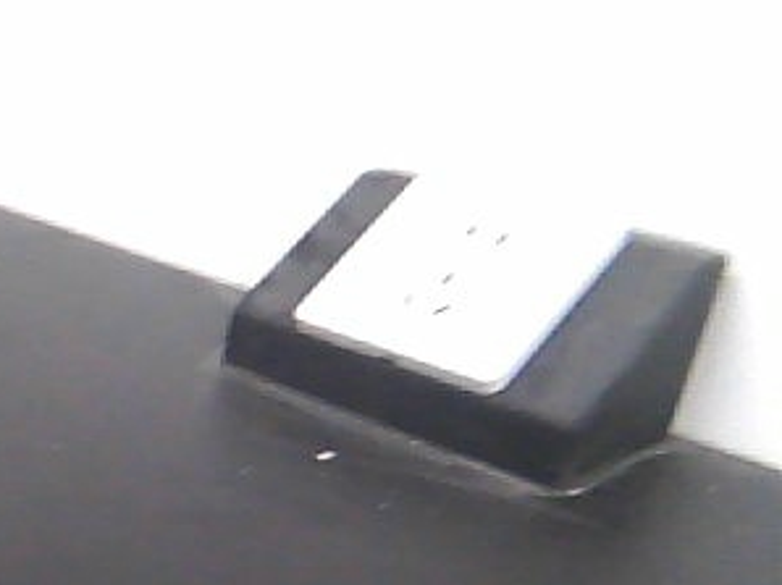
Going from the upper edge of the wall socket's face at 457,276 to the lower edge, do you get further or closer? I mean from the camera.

closer

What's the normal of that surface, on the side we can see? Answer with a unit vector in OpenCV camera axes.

(-0.11, -0.72, -0.69)

